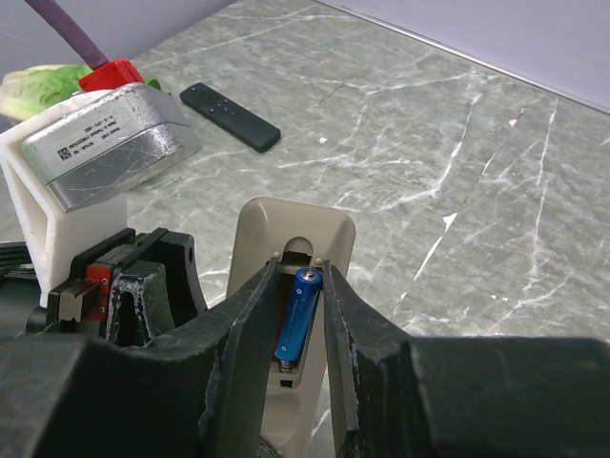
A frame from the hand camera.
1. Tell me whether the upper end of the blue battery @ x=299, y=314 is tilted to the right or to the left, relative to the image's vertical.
Right.
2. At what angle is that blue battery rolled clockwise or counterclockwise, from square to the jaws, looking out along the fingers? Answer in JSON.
{"direction": "CW", "degrees": 15}
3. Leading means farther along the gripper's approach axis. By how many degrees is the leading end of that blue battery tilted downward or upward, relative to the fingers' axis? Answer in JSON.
{"direction": "up", "degrees": 64}
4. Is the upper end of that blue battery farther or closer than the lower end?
Closer.
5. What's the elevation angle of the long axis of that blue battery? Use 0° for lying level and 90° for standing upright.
56°.
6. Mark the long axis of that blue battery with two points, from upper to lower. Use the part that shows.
x=312, y=268 and x=285, y=362
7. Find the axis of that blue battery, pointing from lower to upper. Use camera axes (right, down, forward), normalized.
[0.23, -0.88, -0.41]
